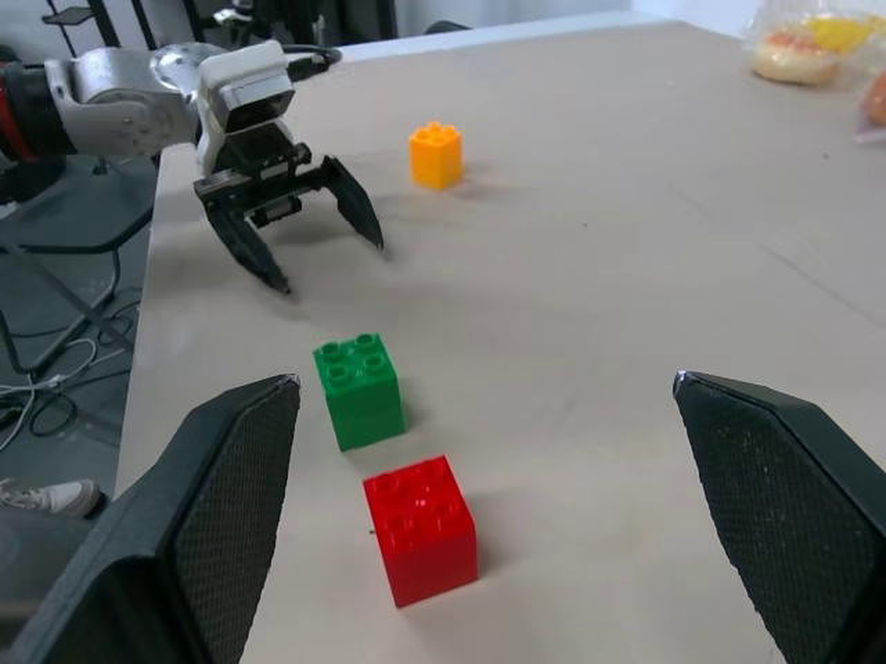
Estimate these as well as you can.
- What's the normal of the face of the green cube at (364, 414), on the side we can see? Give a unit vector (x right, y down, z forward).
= x=0.35, y=0.60, z=-0.72
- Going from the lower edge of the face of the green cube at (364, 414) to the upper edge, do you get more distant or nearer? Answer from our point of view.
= nearer
